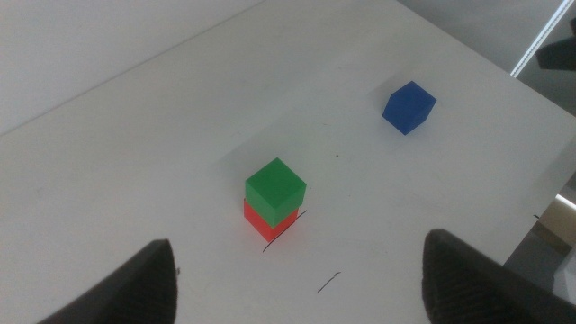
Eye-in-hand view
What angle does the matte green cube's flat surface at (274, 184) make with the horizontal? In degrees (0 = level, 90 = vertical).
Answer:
9°
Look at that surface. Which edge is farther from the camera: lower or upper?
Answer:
the upper edge
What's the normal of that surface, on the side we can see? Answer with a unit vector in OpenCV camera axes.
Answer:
[0.06, -0.43, -0.90]
